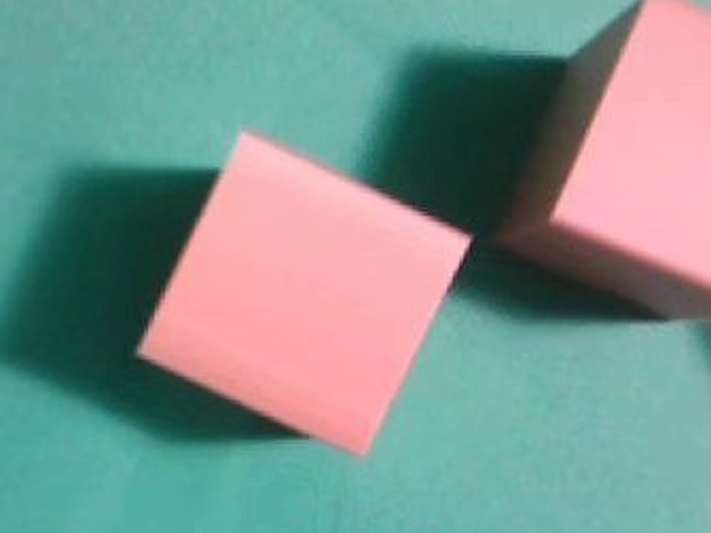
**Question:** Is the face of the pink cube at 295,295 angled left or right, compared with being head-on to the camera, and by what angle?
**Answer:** 5 deg right

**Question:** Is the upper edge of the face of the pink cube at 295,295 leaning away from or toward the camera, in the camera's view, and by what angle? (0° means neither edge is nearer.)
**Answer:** 5 deg away from the camera

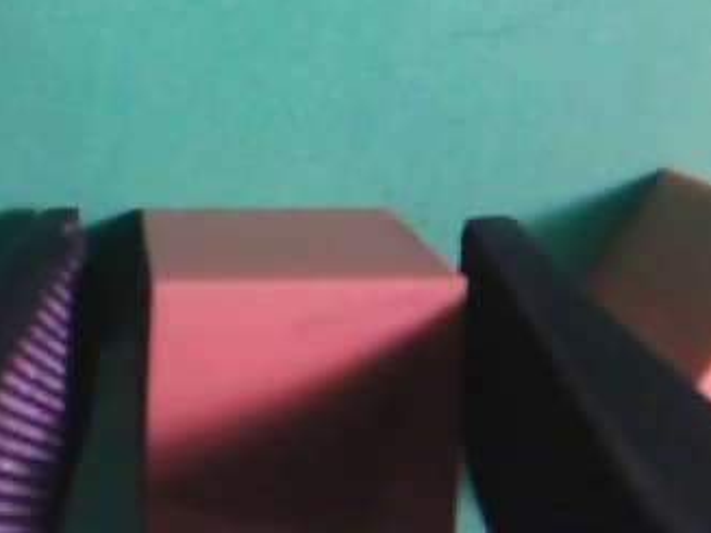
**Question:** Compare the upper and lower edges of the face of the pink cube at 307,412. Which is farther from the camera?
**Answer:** the lower edge

